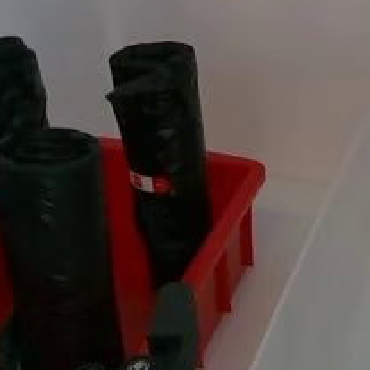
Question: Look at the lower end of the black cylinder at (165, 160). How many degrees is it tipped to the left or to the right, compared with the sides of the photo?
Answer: Right by 8°

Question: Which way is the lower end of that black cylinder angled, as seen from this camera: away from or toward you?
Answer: Away

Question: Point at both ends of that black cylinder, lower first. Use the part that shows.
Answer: (182, 280) and (149, 43)

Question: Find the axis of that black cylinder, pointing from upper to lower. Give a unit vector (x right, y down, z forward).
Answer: [0.12, 0.84, 0.52]

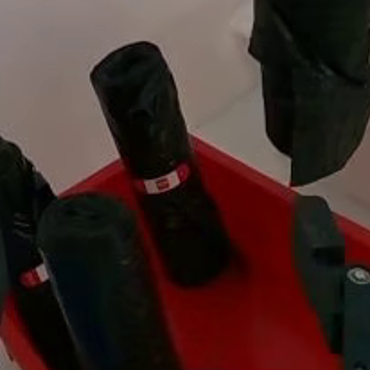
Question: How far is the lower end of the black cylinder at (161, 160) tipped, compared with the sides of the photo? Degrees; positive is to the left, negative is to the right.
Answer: -19

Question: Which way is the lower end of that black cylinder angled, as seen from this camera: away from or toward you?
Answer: Away

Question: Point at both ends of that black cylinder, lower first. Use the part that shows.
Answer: (203, 282) and (122, 47)

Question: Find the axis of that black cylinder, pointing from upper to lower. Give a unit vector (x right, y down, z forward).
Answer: [0.25, 0.76, 0.60]

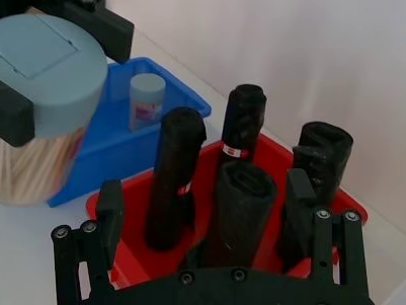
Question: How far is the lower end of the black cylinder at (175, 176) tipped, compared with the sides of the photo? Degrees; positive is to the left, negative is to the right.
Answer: 8

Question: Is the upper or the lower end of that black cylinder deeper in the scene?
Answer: Lower

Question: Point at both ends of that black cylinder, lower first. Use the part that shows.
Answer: (164, 251) and (185, 107)

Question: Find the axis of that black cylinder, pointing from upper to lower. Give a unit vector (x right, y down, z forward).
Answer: [-0.14, 0.76, 0.64]

